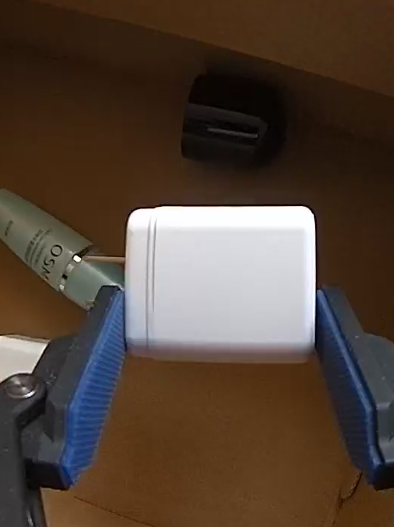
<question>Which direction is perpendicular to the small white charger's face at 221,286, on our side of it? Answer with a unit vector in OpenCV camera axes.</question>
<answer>[-0.14, -0.12, -0.98]</answer>
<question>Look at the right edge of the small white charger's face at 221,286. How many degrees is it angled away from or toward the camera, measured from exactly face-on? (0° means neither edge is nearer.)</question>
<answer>5° toward</answer>
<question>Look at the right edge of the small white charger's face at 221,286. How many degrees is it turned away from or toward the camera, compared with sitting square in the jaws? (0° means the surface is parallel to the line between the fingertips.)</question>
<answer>5° toward</answer>
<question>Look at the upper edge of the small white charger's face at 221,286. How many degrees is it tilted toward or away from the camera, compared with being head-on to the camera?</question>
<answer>4° away</answer>
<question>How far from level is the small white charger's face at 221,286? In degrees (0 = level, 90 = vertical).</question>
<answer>5°</answer>
